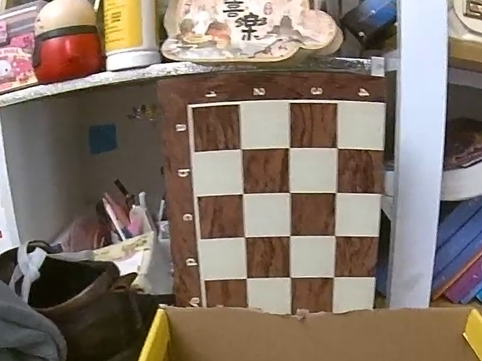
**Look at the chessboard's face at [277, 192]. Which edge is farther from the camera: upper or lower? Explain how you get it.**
Normal (right, down, forward): [-0.06, 0.18, -0.98]
Result: The lower edge.

